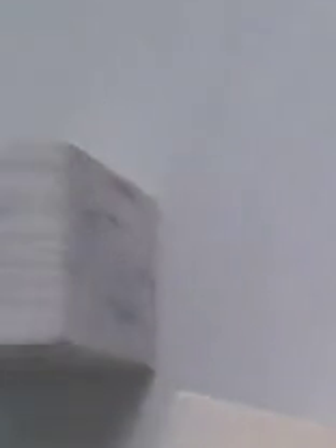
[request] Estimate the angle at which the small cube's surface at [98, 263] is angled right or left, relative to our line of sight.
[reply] 65° right
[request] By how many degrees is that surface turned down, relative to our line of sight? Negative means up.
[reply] -6
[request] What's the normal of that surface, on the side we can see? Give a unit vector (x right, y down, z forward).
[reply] x=0.93, y=-0.05, z=-0.37
